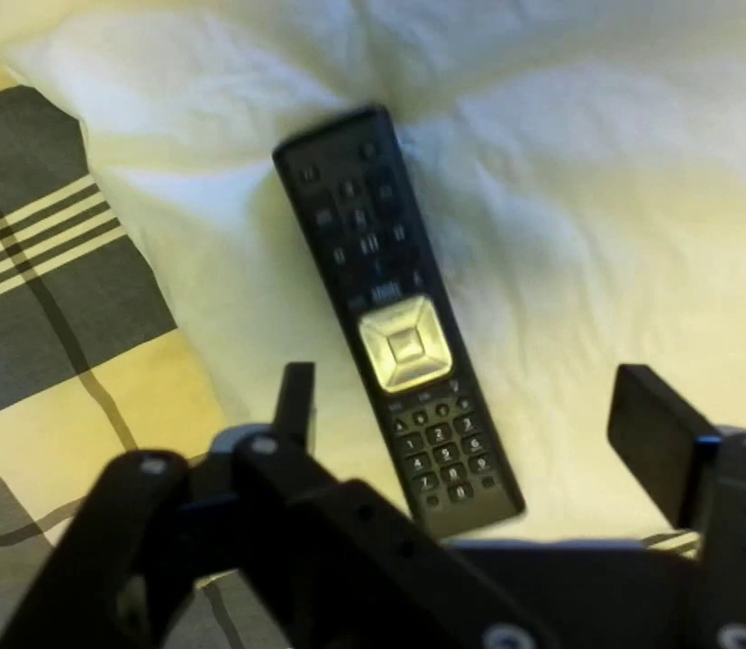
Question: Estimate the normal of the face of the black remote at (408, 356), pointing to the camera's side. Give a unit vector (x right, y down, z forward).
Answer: x=-0.03, y=0.30, z=-0.95

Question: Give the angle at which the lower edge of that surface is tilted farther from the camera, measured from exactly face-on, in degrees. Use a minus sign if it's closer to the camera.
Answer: 20

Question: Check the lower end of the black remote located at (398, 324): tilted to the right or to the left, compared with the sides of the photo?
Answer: To the right

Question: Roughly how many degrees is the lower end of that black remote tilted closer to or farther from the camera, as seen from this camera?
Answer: 18 deg farther from the camera

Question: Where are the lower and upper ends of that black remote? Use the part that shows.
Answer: (478, 528) and (319, 125)

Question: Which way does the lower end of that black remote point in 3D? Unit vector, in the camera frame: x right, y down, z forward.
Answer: x=0.36, y=0.89, z=0.26

